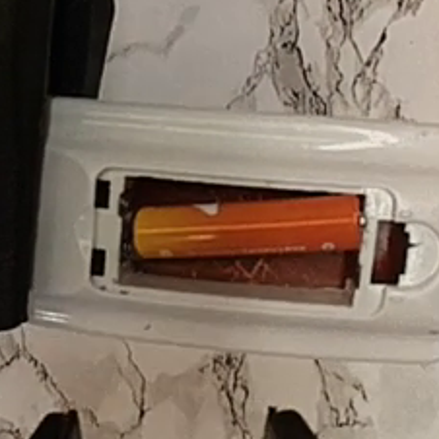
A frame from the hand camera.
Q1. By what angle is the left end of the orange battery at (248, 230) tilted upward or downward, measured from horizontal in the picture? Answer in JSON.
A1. {"direction": "down", "degrees": 4}

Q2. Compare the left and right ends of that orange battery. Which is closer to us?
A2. right

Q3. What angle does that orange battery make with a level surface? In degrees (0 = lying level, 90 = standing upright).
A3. 7°

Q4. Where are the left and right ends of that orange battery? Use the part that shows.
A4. (134, 236) and (362, 220)

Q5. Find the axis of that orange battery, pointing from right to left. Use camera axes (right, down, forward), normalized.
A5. x=-0.98, y=0.06, z=0.18

